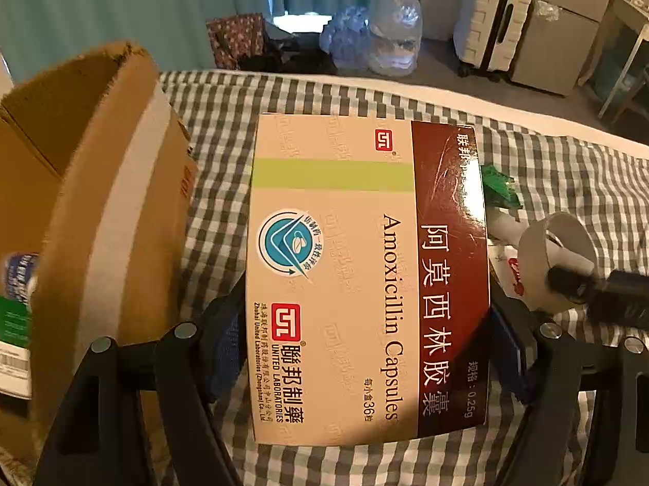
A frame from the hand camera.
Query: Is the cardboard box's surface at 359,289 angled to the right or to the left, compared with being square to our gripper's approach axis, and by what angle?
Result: to the right by 10°
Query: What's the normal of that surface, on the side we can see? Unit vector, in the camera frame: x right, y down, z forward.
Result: [0.03, -0.13, -0.99]
